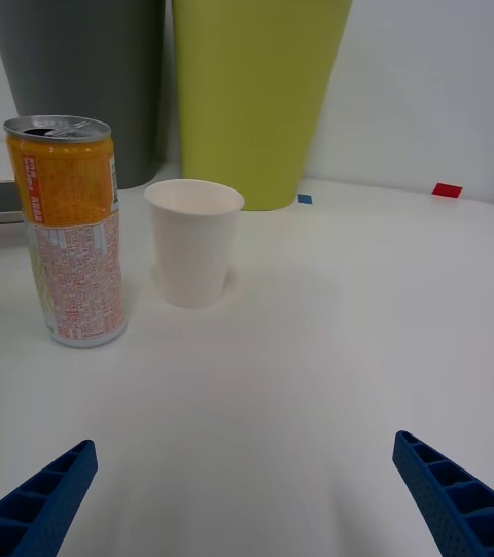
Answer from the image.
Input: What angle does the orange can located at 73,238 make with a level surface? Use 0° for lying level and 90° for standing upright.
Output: 90°
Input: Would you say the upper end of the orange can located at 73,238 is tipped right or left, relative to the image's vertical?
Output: left
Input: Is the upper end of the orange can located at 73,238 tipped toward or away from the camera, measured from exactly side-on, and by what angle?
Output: 27° toward
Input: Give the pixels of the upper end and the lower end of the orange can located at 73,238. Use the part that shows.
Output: 54,116 and 90,346
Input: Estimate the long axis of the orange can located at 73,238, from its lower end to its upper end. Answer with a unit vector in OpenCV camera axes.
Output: [0.11, -0.86, -0.50]
